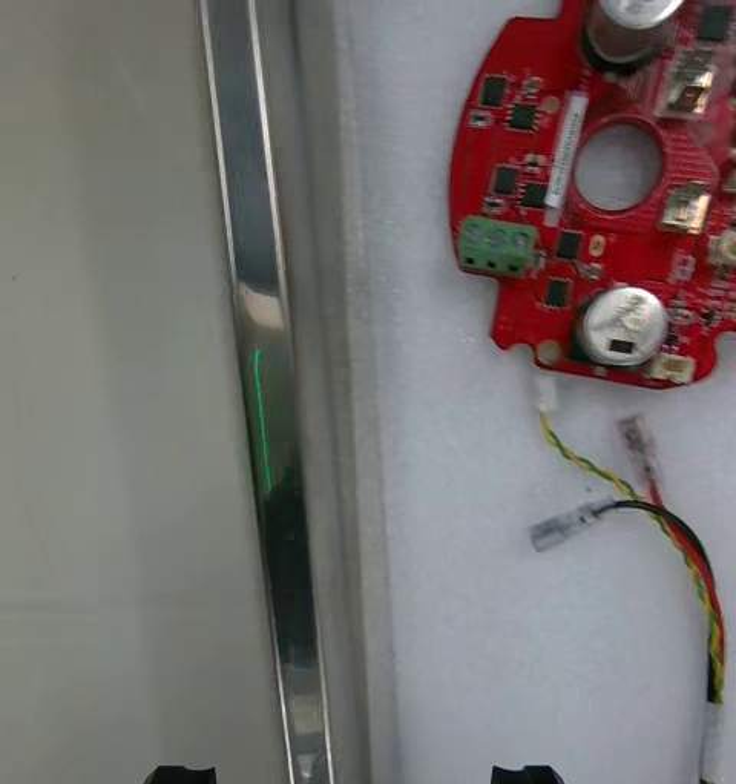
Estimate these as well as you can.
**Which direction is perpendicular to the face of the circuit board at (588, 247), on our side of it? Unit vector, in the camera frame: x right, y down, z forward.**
(-0.19, 0.05, -0.98)

